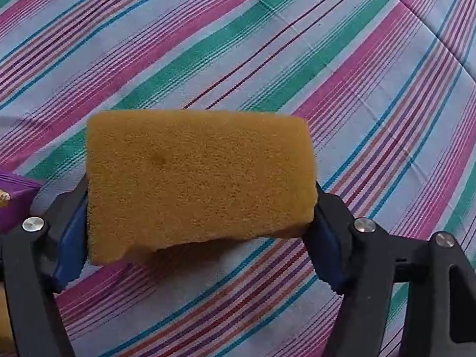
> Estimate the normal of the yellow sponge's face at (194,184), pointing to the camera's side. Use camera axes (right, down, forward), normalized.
(0.10, -0.17, -0.98)
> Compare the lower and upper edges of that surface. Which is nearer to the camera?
Lower.
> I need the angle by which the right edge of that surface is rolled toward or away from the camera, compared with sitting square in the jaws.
Toward by 2°.
